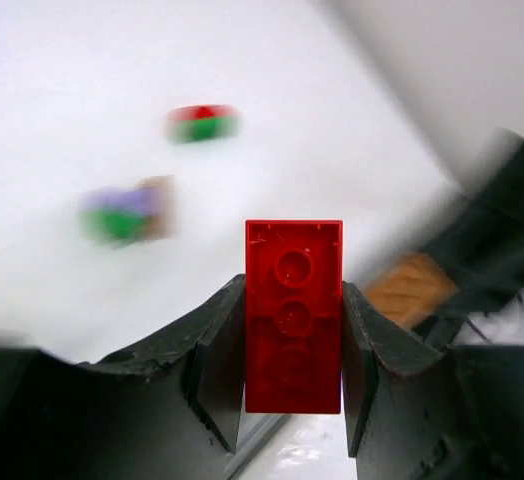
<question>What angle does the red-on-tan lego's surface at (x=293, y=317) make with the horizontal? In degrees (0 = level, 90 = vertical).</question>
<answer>36 deg</answer>
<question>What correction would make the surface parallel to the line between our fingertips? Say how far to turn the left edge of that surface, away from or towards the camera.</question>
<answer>0 deg</answer>
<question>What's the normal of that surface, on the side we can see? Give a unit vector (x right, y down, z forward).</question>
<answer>[-0.14, -0.08, -0.99]</answer>
